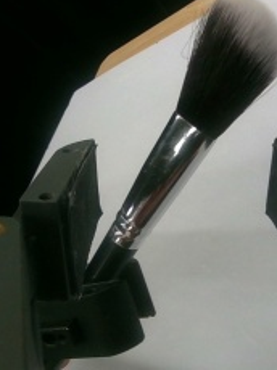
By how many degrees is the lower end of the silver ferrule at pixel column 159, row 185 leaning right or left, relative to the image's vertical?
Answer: 33° left
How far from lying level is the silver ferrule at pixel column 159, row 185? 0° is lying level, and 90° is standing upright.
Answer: 14°
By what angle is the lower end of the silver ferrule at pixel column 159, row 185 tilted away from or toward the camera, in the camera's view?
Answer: 19° away from the camera
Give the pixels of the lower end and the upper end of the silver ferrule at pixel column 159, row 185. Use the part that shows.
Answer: column 120, row 245 and column 197, row 125
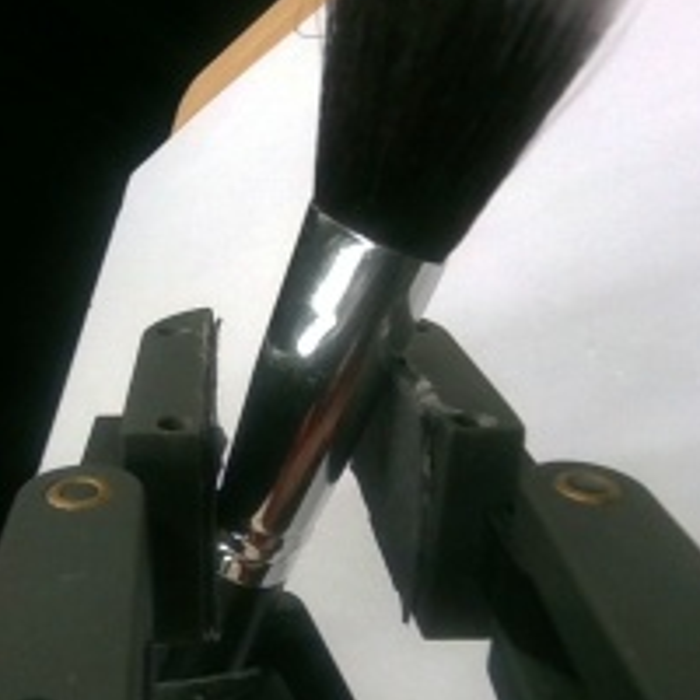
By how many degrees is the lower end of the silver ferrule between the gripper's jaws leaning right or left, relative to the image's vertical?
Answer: 22° left
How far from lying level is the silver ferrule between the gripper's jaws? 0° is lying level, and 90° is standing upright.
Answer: 14°
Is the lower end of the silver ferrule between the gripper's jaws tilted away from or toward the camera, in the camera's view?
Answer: away from the camera
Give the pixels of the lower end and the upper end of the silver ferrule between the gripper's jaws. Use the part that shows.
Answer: column 236, row 581 and column 379, row 231
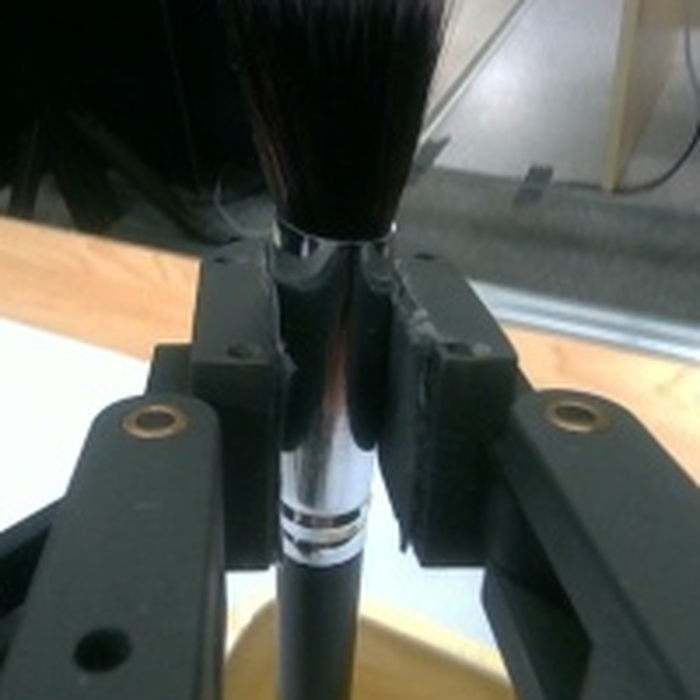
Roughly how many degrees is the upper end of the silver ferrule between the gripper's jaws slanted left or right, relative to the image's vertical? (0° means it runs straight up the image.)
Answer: 2° right
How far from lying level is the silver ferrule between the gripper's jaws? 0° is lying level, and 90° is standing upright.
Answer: 63°
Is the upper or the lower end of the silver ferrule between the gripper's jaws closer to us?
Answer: the upper end
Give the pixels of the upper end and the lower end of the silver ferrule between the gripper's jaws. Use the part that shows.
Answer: column 338, row 225 and column 328, row 566
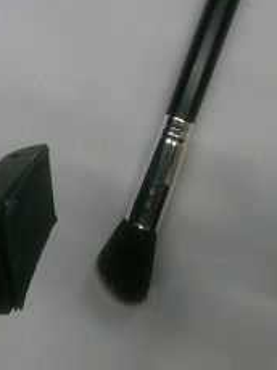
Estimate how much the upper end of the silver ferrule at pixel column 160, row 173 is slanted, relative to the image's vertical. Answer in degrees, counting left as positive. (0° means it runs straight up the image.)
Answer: -21
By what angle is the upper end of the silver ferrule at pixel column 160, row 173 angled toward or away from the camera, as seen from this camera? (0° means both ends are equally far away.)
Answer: 4° toward the camera
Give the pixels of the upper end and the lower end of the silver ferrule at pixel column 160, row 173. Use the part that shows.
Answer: column 181, row 119 and column 140, row 227
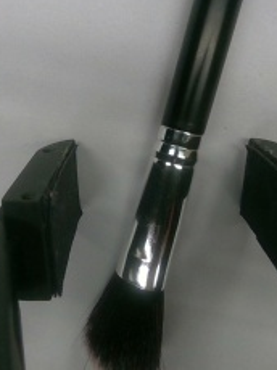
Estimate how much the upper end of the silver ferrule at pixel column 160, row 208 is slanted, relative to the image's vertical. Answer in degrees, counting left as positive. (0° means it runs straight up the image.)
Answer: -15
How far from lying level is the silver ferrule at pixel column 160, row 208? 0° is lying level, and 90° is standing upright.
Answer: 4°
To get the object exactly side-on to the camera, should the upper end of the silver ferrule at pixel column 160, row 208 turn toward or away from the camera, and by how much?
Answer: turn it 15° away from the camera
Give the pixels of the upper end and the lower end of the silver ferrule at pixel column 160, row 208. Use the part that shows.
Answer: column 181, row 130 and column 139, row 288
